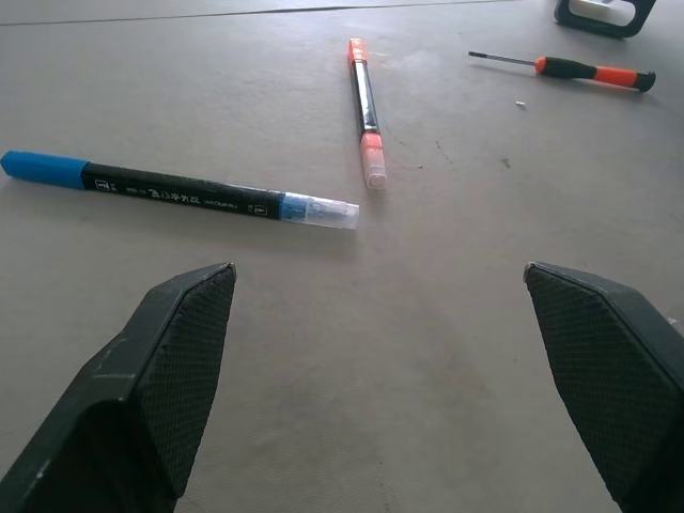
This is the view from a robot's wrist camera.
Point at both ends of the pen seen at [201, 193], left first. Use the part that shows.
[0, 161] and [357, 218]
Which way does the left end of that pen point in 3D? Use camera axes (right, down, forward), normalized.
[-0.99, -0.16, -0.03]
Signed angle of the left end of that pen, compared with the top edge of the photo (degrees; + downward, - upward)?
-9
